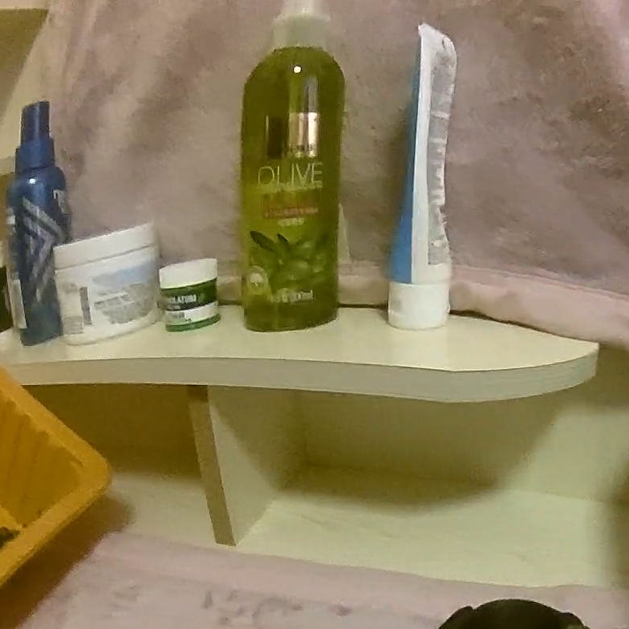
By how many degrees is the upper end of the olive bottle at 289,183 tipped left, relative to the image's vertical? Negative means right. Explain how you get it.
Ends: upper 300,38; lower 289,330
Result: -2
